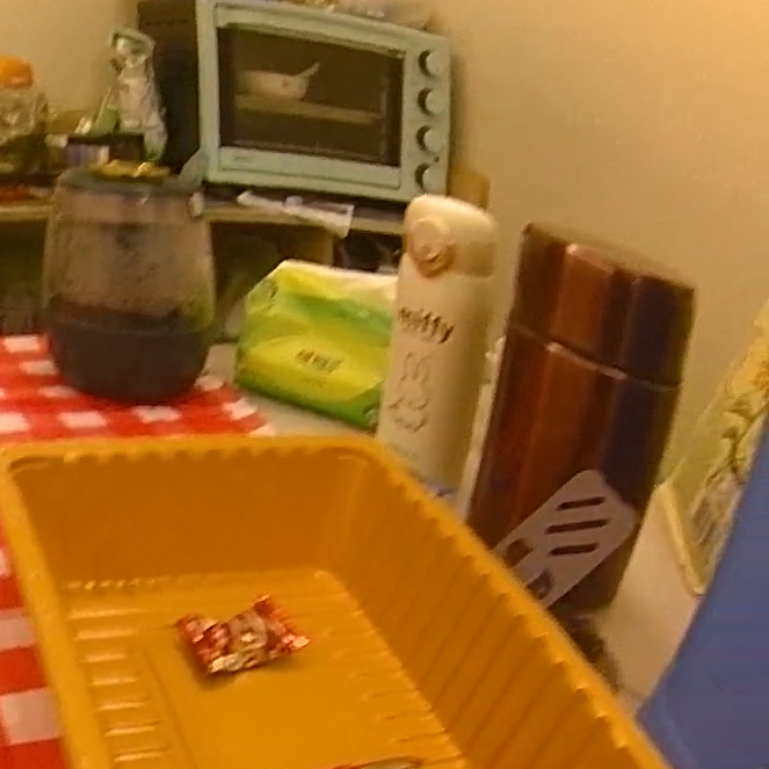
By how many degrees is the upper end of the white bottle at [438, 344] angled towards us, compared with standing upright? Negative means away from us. 0
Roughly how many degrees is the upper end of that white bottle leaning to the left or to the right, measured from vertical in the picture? 6° to the right
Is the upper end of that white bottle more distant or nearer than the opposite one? nearer
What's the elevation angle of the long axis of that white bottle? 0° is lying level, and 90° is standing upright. 87°
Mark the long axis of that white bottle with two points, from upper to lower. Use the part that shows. [448, 195] and [416, 492]
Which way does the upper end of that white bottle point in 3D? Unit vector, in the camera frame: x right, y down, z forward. (0.15, -0.94, -0.31)
